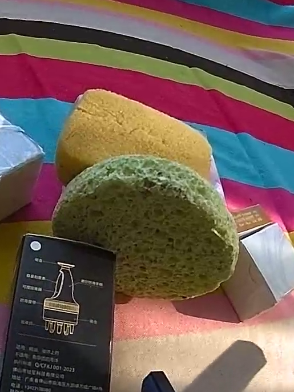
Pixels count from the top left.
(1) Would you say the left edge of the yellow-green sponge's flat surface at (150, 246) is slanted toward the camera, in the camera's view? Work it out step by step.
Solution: Normal (right, down, forward): [-0.17, 0.65, -0.74]
Result: No.
